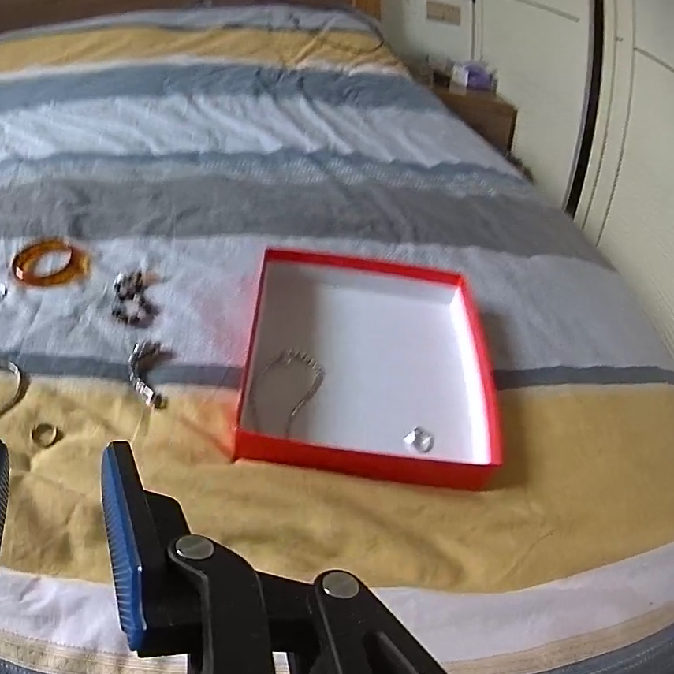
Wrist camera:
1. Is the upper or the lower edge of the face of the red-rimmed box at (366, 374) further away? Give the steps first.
Normal (right, down, forward): (0.19, -0.69, -0.70)
Result: upper
